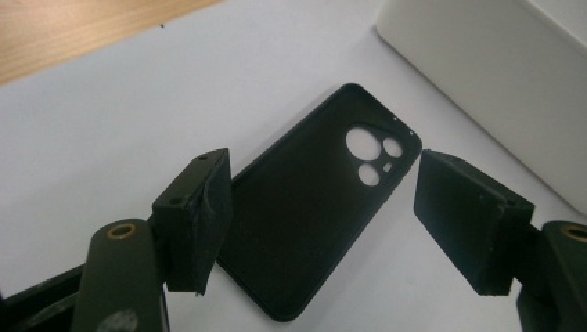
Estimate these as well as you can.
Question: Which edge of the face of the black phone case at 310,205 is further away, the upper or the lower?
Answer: Upper.

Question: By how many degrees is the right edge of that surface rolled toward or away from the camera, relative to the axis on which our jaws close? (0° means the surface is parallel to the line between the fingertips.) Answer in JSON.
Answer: {"direction": "away", "degrees": 16}

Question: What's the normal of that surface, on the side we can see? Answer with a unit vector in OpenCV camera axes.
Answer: x=0.28, y=-0.42, z=-0.87

